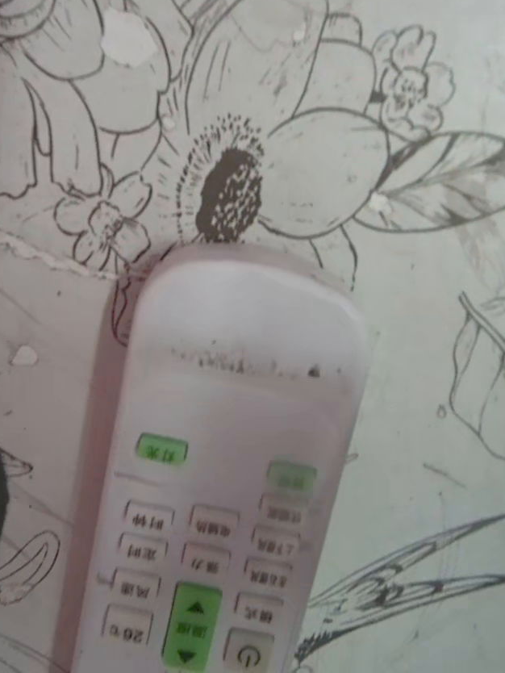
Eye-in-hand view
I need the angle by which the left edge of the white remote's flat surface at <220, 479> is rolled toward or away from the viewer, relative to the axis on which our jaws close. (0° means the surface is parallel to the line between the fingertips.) 0°
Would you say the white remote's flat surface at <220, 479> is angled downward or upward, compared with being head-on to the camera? down
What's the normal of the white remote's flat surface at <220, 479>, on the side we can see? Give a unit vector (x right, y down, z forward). [0.01, 0.42, -0.91]
